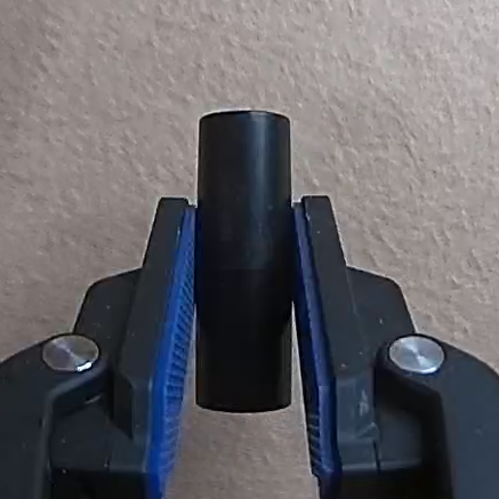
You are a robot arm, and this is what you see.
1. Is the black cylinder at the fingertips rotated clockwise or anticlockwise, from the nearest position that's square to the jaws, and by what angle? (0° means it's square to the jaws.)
2 deg anticlockwise
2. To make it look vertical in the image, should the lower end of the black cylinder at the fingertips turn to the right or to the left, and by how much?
turn it 1 deg to the left
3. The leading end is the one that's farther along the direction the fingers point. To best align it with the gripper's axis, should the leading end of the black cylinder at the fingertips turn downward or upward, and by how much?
turn it 60 deg downward
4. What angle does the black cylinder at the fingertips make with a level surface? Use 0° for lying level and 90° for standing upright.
8 deg
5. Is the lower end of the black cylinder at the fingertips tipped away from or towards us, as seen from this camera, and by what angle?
3 deg away from us
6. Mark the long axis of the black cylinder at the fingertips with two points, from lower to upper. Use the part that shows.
(247,414) and (239,110)
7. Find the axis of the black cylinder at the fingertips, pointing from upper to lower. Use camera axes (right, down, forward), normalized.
[0.02, 1.00, 0.03]
